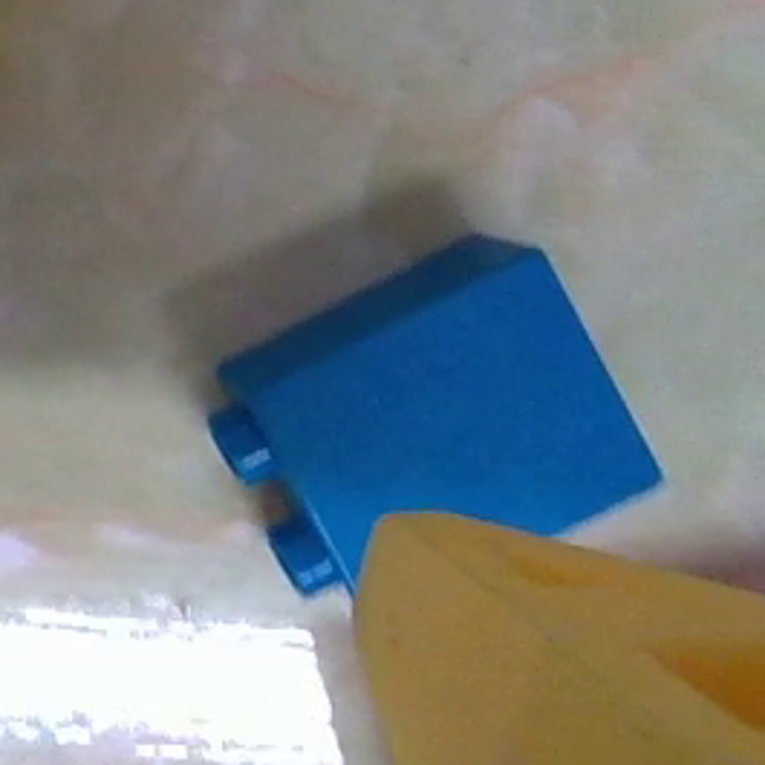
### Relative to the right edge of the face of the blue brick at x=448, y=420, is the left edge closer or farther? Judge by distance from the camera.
closer

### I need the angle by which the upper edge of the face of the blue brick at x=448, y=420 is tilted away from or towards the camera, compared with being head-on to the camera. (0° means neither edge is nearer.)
16° towards

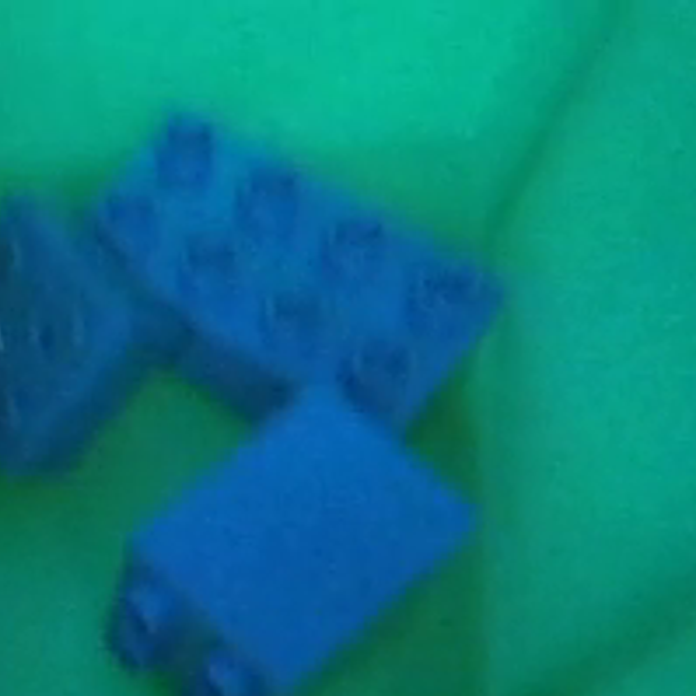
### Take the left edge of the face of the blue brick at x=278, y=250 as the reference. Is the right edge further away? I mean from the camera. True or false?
true

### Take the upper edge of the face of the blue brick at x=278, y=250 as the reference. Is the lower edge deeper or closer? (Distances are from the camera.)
closer

